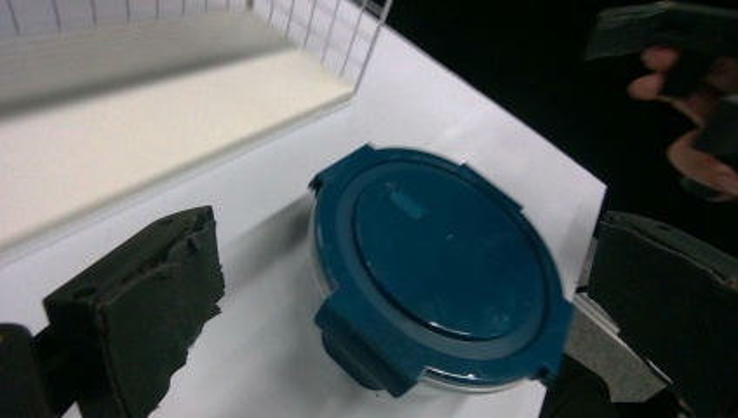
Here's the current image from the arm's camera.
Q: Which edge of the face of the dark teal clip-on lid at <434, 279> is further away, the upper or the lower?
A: upper
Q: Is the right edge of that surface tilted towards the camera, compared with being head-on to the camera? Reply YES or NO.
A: NO
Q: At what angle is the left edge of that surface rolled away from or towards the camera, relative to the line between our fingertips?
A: towards by 20°
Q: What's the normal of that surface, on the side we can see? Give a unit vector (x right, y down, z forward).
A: x=0.34, y=-0.62, z=-0.71
